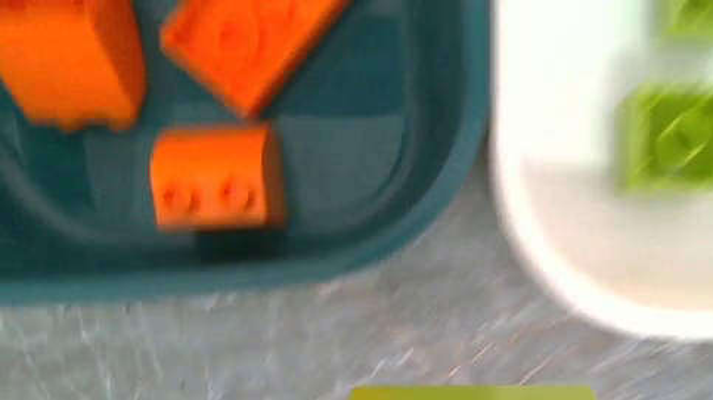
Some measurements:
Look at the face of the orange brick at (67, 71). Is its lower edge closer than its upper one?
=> No
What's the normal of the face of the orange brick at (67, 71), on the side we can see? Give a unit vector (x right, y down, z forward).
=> [0.08, 0.59, -0.80]
